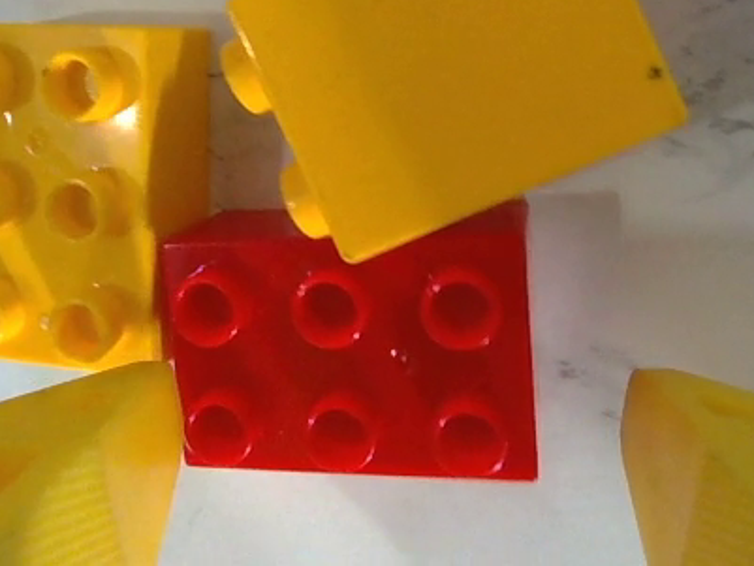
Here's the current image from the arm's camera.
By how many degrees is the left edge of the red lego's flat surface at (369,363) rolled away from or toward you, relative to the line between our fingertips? Away by 10°
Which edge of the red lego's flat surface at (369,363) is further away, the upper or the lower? Lower
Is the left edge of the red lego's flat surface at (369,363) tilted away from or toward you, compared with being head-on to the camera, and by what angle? Away by 15°
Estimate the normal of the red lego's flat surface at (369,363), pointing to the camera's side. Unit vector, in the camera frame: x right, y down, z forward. x=-0.22, y=0.34, z=-0.91
